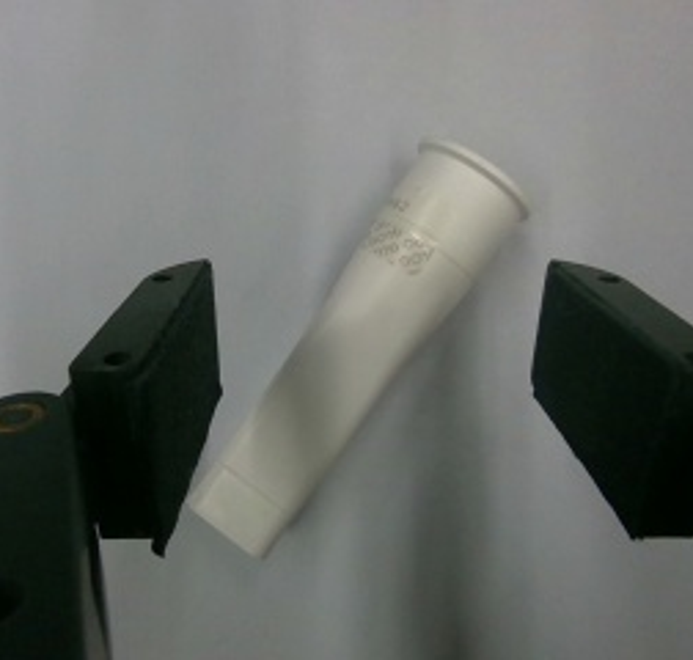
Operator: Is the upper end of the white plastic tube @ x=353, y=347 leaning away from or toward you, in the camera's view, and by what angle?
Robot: Toward by 7°
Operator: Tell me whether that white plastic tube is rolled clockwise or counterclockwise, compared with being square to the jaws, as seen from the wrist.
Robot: CW
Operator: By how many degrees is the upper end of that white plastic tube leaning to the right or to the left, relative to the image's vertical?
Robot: Right by 35°
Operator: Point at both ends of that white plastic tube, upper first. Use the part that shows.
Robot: x=483, y=160 and x=223, y=535
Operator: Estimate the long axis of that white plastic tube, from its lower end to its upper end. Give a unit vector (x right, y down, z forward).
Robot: (0.56, -0.82, -0.09)
